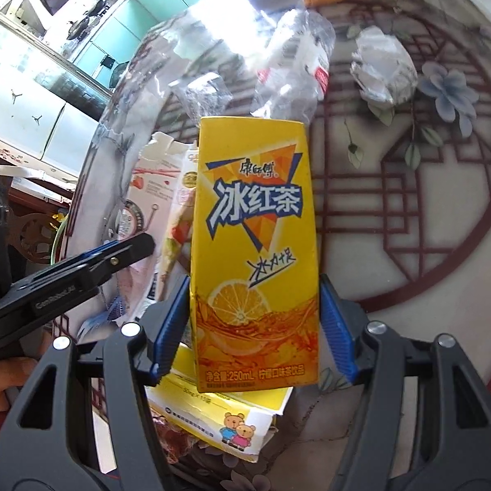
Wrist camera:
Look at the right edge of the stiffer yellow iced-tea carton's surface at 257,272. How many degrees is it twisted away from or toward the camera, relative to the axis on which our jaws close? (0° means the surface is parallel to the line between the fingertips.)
Away by 8°

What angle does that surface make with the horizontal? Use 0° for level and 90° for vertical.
34°

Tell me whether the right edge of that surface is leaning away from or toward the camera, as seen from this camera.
Away

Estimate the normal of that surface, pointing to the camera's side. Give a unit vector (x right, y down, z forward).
[0.11, -0.06, -0.99]

